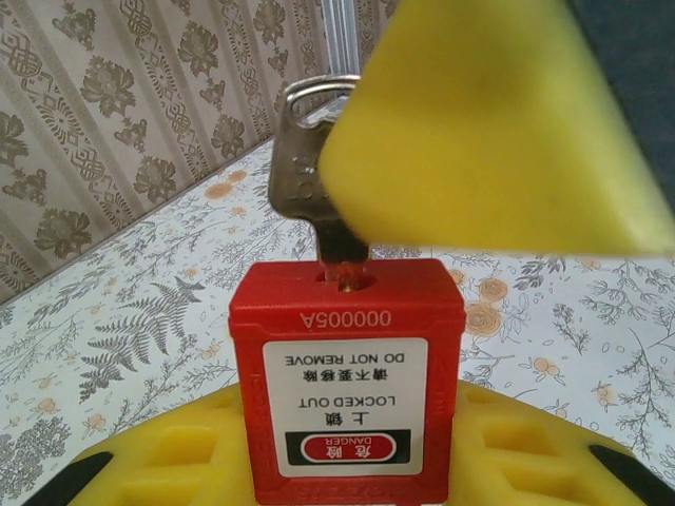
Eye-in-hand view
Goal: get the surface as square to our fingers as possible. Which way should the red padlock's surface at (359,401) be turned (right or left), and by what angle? 0 deg.
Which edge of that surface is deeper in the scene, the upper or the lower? Lower.
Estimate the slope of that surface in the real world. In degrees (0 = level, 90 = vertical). 65 deg.
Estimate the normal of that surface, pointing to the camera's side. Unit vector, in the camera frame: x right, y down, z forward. x=-0.02, y=0.32, z=-0.95
